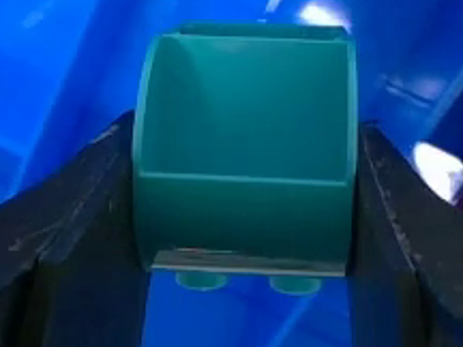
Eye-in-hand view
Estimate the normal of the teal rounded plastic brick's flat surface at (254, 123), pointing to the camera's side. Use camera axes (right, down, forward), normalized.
(-0.03, -0.25, -0.97)
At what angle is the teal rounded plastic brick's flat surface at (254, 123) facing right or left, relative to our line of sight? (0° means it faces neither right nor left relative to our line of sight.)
1 degree left
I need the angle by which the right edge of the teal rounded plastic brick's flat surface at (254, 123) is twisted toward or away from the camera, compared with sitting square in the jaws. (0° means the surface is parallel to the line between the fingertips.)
1 degree away
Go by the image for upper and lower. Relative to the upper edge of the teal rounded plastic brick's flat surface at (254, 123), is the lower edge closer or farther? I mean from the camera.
Closer
